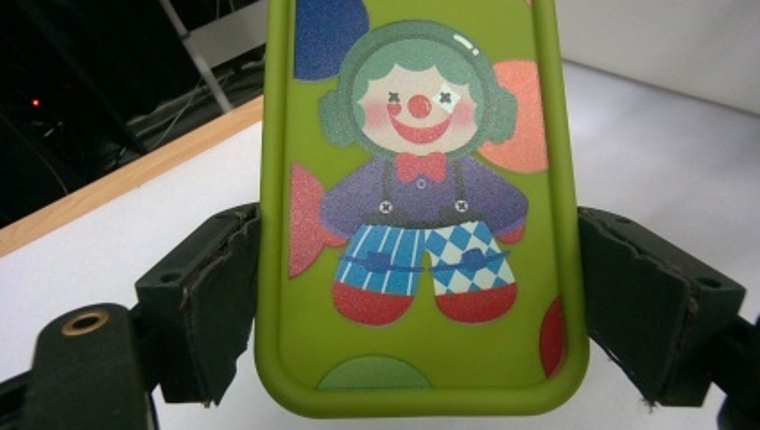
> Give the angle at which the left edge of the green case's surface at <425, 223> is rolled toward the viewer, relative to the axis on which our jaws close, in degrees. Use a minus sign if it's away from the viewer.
1
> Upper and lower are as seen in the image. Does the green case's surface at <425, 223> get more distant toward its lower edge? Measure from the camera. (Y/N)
N
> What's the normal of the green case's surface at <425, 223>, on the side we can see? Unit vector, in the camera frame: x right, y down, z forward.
(0.02, -0.16, -0.99)
